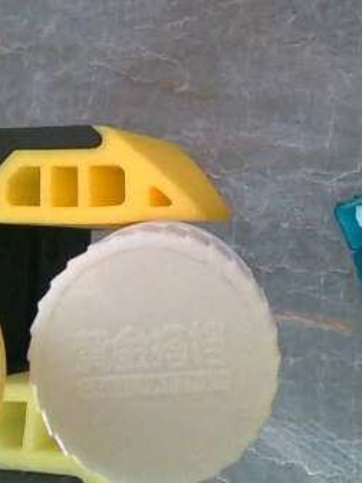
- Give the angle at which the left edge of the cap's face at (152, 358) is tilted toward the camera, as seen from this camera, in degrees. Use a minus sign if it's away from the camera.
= -9
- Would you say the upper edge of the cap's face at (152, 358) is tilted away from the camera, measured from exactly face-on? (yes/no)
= no
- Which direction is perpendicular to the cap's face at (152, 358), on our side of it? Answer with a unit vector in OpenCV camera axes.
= x=-0.10, y=0.12, z=-0.99
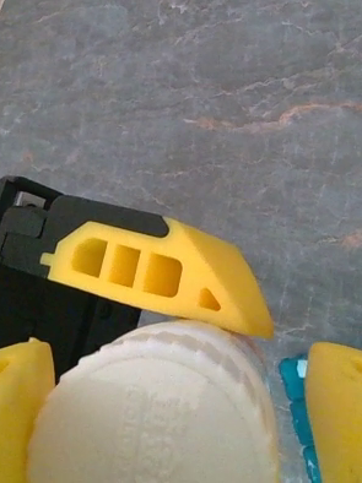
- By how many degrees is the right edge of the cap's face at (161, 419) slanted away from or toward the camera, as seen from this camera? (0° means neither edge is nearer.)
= toward by 5°
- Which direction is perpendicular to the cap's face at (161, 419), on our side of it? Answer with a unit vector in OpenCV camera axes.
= x=-0.05, y=-0.28, z=-0.96
